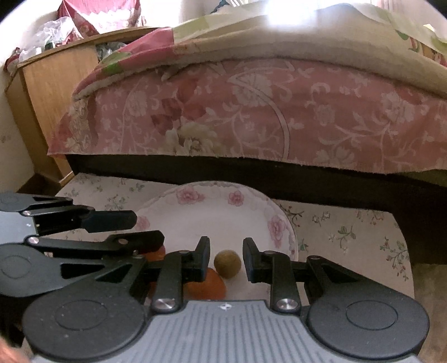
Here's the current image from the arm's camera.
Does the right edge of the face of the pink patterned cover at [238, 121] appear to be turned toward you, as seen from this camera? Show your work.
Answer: Normal (right, down, forward): x=-0.37, y=0.29, z=-0.88
Result: Yep.
